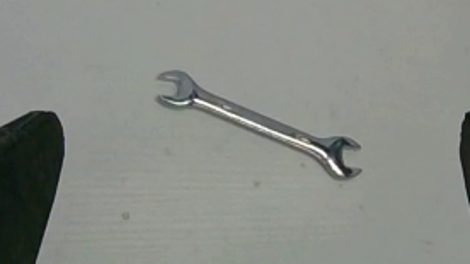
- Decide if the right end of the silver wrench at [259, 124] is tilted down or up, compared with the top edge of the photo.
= Down
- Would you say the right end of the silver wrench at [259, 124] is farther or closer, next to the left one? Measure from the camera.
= Farther
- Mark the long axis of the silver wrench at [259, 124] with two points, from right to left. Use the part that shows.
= [362, 166] and [156, 81]
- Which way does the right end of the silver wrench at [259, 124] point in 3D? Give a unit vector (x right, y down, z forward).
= (0.91, 0.37, 0.21)
